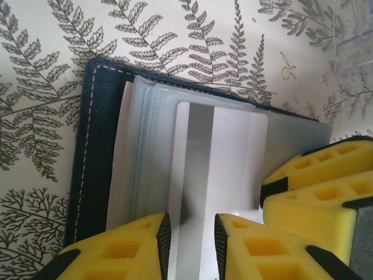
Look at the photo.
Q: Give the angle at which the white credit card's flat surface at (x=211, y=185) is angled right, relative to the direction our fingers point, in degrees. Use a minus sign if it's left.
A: 32
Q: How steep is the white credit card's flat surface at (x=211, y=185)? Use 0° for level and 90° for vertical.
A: 2 degrees
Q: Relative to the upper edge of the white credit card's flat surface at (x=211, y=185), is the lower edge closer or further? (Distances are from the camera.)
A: Further
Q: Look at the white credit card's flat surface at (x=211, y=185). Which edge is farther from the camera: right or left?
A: Right
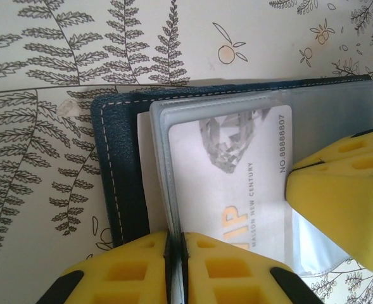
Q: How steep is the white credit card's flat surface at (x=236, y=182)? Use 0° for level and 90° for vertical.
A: 2 degrees
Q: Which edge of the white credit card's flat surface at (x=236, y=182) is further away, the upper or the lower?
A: Lower
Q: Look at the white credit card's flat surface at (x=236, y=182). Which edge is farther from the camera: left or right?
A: Right
